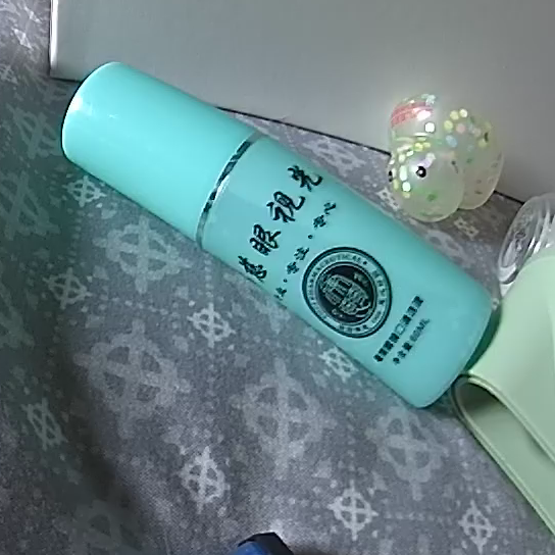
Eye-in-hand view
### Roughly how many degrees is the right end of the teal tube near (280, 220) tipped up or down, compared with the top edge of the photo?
34 degrees down

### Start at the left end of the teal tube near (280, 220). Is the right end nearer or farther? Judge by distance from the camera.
Nearer

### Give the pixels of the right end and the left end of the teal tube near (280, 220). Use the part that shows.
(468, 365) and (73, 98)

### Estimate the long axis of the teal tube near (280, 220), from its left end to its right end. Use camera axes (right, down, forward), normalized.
(0.82, 0.56, -0.12)

